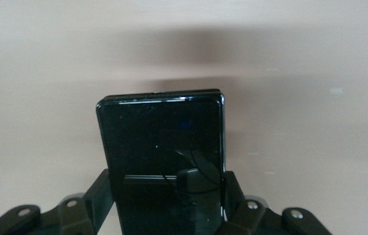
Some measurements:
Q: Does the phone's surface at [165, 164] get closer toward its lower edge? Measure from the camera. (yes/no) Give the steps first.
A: Normal (right, down, forward): (-0.05, 0.36, -0.93)
Result: no
